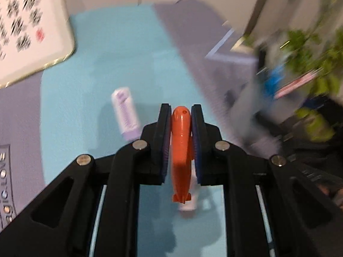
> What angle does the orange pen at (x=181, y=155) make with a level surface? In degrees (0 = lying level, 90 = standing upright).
19 degrees.
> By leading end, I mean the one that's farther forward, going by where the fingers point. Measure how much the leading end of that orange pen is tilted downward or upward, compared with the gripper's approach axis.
51 degrees upward.
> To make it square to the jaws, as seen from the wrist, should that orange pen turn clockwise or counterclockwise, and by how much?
Turn it 1 degree clockwise.
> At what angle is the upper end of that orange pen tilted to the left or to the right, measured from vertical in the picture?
0 degrees.
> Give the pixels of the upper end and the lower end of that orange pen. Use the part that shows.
(x=181, y=106) and (x=182, y=203)
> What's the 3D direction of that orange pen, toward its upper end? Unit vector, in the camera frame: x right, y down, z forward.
(0.01, -1.00, 0.06)
